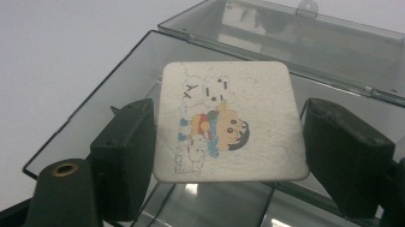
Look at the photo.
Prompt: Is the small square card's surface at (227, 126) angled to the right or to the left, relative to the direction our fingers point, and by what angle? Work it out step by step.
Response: Normal (right, down, forward): (-0.03, -0.45, -0.89)
Fingers: (0.03, -0.28, 0.96)
Result: Left by 1°.

